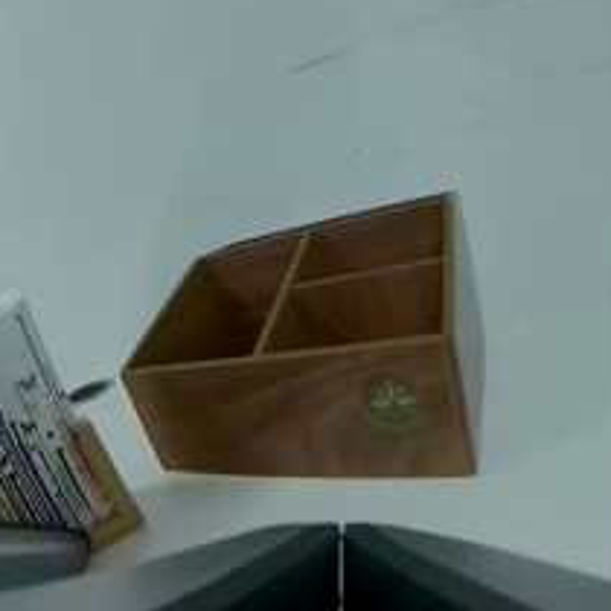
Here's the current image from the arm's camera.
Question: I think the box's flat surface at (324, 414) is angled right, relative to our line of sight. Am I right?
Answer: no

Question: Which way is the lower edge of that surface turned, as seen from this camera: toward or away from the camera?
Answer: away

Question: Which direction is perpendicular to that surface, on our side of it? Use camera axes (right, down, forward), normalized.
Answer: (-0.35, 0.39, -0.85)

